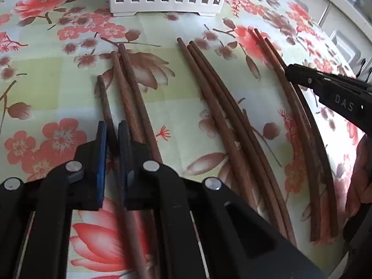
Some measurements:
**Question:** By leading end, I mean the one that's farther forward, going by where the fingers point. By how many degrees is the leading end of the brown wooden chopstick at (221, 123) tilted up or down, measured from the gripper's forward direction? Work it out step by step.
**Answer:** Ends: upper (177, 38); lower (253, 211)
Axis, lower to upper (right, down, forward): (-0.34, -0.90, 0.28)
Fingers: (-0.34, -0.53, 0.78)
Result: up by 35 deg

